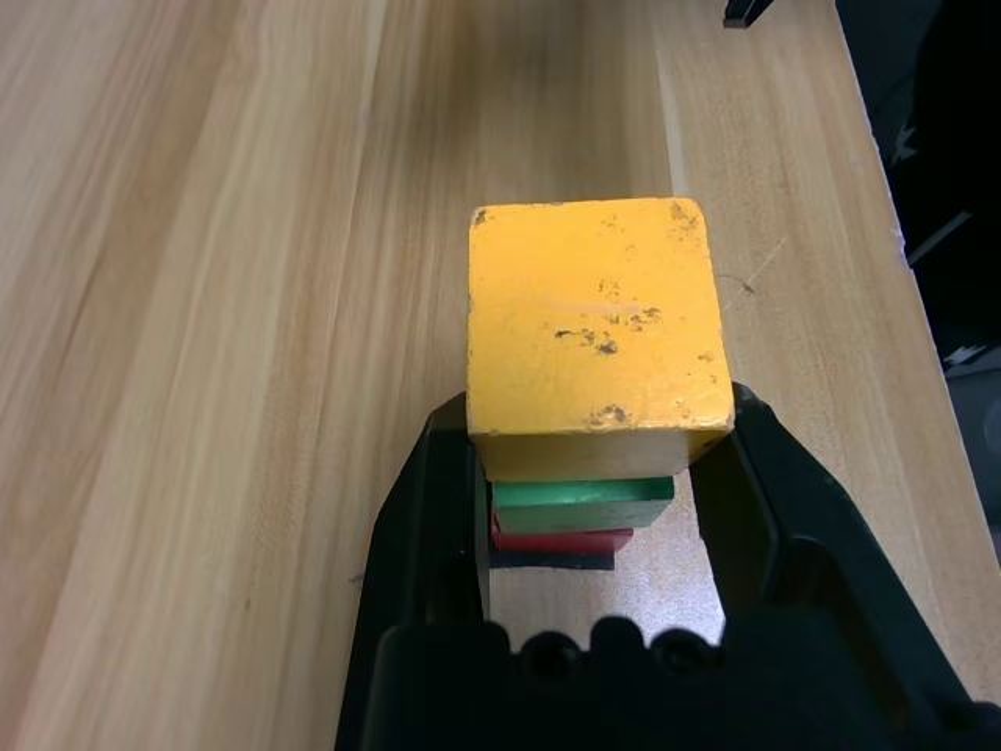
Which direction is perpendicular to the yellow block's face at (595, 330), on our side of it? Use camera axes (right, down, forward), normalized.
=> [-0.05, -0.36, -0.93]
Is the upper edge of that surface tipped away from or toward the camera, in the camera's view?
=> away
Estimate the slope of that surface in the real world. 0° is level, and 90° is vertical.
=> 2 degrees
